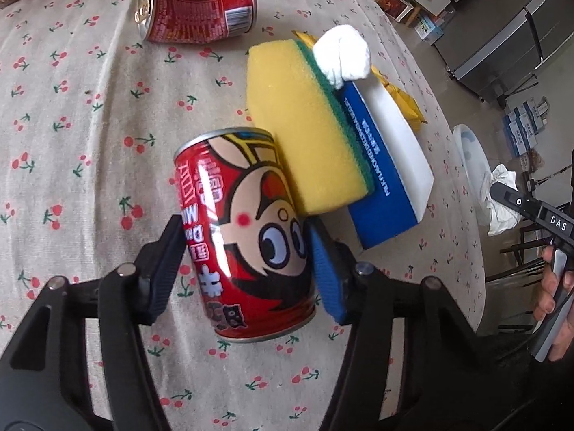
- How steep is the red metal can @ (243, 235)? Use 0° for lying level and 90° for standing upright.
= 3 deg
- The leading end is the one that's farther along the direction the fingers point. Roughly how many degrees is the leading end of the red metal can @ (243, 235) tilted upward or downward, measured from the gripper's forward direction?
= 59 deg up
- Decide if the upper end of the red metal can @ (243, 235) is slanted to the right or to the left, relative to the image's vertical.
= left
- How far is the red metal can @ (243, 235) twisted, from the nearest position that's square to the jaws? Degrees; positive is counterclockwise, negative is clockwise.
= 15
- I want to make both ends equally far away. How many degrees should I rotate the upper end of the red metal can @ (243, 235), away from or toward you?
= turn it 3 deg away from me
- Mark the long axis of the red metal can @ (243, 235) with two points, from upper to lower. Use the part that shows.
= (220, 130) and (269, 338)
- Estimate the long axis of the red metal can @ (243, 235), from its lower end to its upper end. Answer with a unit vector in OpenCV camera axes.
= (-0.25, -0.97, 0.00)
